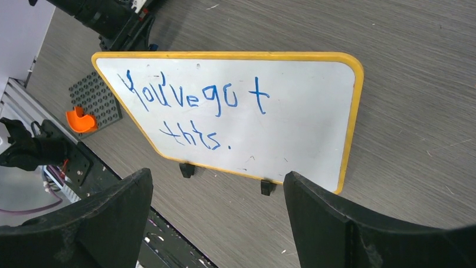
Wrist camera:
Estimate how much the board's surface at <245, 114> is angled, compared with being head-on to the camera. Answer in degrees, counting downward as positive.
49
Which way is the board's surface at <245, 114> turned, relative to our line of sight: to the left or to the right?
left
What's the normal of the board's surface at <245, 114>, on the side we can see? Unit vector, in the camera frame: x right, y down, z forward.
(-0.36, 0.75, -0.56)
